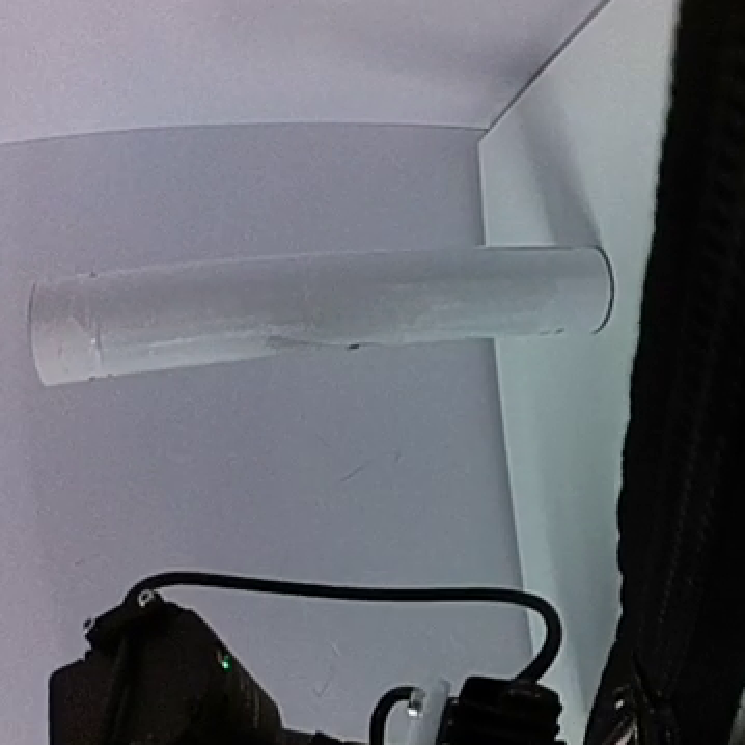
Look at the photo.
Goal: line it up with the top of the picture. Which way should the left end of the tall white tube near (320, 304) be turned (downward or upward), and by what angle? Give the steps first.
Ends: left (30, 337); right (611, 291)
Result: turn it 4° up

